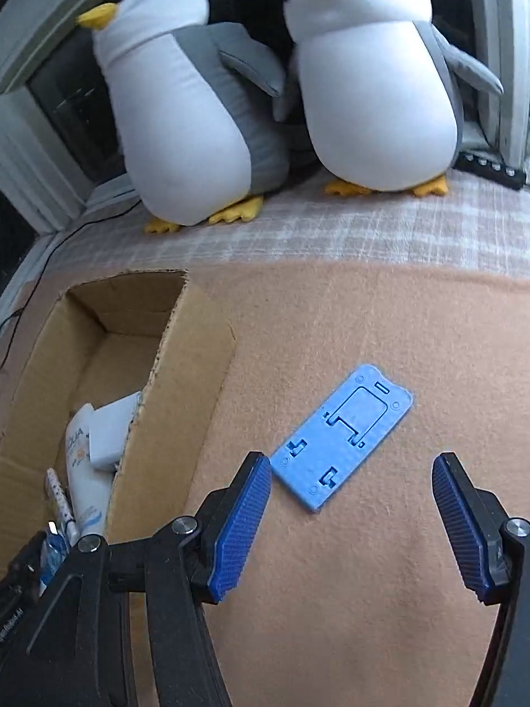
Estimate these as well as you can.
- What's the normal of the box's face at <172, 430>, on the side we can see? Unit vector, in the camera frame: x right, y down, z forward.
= (0.91, 0.12, -0.40)
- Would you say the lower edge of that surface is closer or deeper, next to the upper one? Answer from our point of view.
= Deeper.
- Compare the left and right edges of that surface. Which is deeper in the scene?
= Right.
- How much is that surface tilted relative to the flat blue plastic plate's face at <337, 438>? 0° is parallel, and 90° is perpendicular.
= 86 degrees.
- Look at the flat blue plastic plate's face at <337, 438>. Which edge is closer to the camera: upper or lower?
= Lower.
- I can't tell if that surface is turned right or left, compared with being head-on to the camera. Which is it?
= Left.
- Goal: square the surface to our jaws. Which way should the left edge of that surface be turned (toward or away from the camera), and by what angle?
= Turn it 8 degrees toward the camera.
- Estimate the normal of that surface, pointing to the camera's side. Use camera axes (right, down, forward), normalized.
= (-0.35, -0.51, -0.78)
